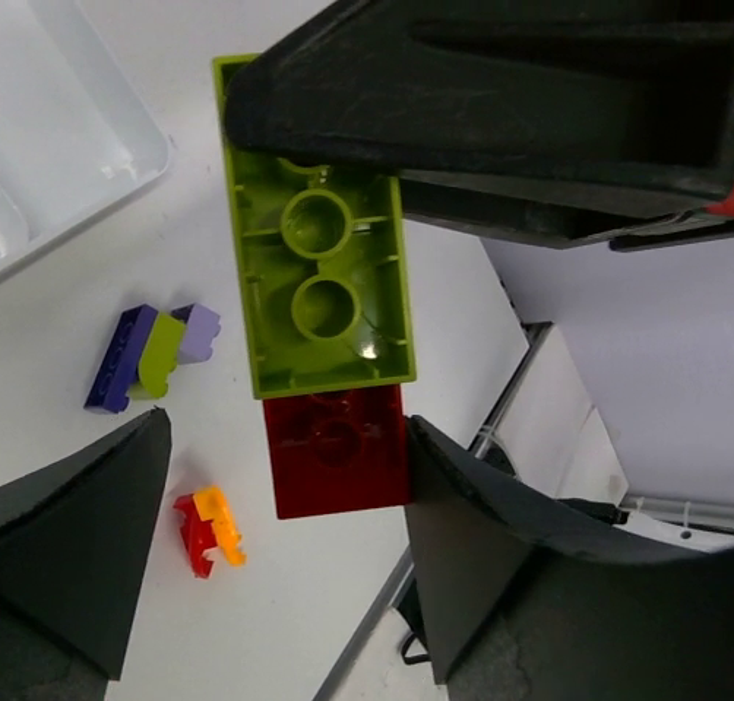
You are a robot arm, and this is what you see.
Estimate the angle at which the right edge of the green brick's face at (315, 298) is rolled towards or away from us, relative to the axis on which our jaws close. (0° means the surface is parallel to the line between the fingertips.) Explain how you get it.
Normal (right, down, forward): x=0.14, y=0.09, z=-0.99
Line between the fingertips: x=0.99, y=0.01, z=0.10
Result: Away from us by 2°
